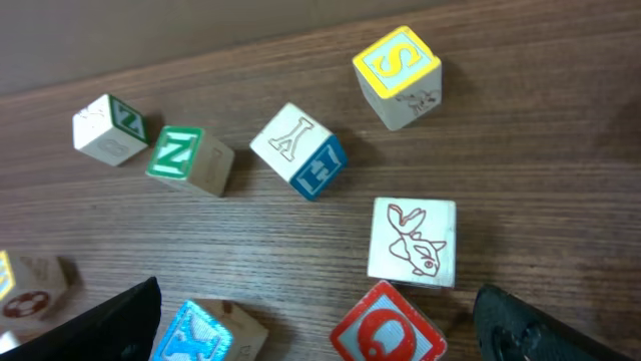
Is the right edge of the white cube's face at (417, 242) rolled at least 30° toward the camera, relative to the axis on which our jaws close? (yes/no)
No.
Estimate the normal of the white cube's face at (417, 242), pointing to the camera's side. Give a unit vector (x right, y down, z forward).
x=-0.30, y=-0.31, z=-0.90
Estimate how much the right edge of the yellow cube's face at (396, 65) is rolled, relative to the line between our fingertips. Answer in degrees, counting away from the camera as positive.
-18
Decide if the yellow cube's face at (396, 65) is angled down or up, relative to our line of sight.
Up.
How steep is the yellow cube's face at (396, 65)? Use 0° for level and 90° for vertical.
3°.
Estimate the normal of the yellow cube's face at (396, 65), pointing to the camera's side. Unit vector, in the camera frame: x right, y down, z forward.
x=-0.31, y=-0.30, z=-0.90
